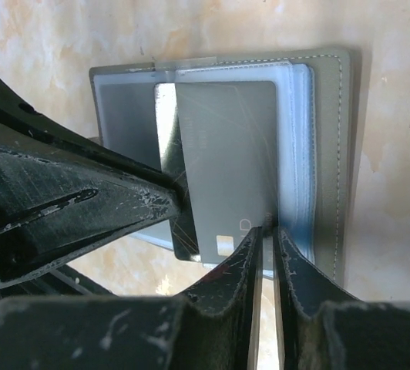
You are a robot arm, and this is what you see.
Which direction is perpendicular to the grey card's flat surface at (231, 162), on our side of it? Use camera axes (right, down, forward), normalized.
(-0.58, 0.22, -0.79)
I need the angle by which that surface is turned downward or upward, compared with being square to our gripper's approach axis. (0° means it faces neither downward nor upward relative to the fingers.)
35° up
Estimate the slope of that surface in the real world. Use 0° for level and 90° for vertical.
10°
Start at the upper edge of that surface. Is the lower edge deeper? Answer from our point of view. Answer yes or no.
Yes
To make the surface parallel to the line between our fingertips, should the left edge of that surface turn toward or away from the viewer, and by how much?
Turn it 24° toward the viewer
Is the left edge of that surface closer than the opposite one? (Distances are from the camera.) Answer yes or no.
No
